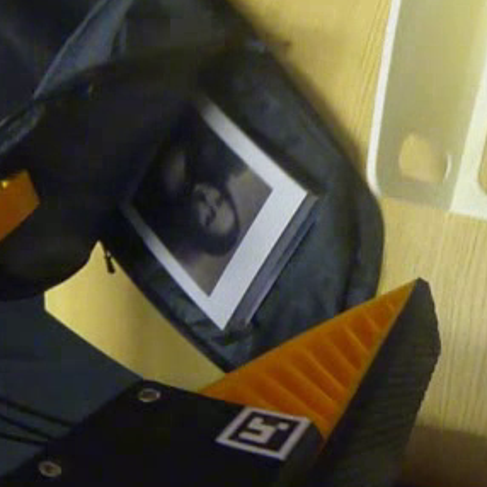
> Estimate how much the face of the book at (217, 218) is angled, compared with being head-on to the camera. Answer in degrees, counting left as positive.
44
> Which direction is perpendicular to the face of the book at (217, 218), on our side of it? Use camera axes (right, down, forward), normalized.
[-0.66, 0.09, -0.74]
